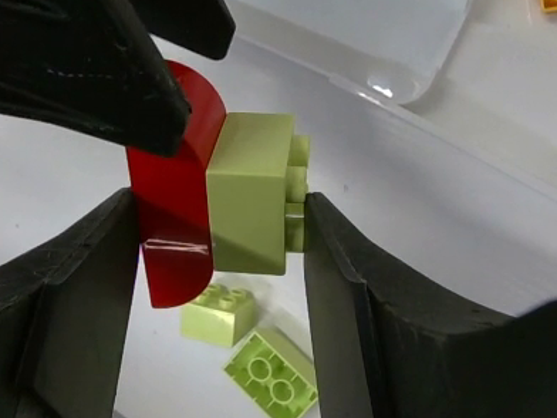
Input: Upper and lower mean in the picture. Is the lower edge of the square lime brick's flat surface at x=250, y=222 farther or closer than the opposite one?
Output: farther
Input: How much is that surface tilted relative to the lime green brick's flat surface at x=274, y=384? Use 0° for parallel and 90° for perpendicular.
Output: 31°
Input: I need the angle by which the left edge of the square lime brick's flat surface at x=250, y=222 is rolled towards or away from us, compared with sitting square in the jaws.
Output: 8° away
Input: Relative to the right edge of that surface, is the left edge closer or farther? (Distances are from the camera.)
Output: farther
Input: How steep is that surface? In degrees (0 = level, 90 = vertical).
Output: 27°
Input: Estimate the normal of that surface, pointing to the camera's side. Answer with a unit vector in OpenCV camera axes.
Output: [-0.09, 0.55, -0.83]
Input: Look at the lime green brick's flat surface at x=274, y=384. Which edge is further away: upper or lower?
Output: lower
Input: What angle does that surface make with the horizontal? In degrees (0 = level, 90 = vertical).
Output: 4°
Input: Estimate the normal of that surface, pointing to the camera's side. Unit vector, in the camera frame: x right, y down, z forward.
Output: [-0.29, 0.07, -0.96]
